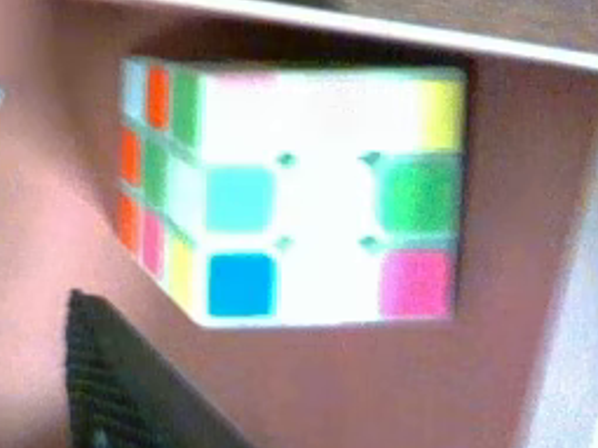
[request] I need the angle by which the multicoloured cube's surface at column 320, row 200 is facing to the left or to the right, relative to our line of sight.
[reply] 30° to the right
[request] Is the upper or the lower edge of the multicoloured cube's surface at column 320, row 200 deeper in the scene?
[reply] the lower edge
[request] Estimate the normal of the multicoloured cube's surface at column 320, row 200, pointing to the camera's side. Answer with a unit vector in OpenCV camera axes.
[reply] (0.46, 0.29, -0.84)
